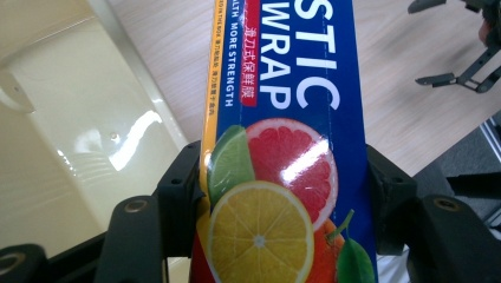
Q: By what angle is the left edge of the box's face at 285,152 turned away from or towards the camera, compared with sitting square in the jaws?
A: 4 degrees towards the camera
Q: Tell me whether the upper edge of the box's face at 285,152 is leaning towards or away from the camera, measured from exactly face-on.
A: Away from the camera
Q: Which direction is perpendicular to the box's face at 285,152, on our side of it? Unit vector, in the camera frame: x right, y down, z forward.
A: (0.06, -0.26, -0.96)
